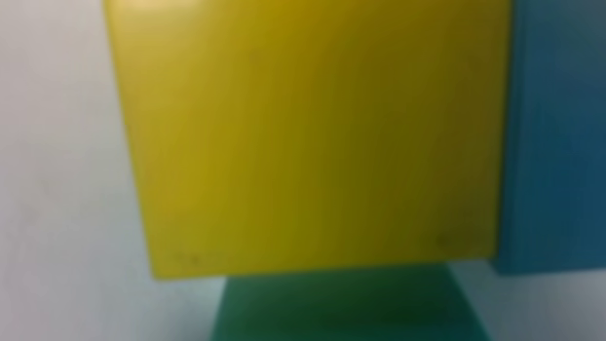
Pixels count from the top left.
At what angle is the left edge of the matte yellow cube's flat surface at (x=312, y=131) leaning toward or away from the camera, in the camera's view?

4 degrees toward the camera

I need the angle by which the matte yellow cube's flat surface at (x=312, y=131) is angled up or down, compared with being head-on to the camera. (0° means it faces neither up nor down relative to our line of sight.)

8 degrees down

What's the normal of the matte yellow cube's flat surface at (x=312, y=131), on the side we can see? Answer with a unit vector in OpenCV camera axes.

x=0.05, y=0.20, z=-0.98

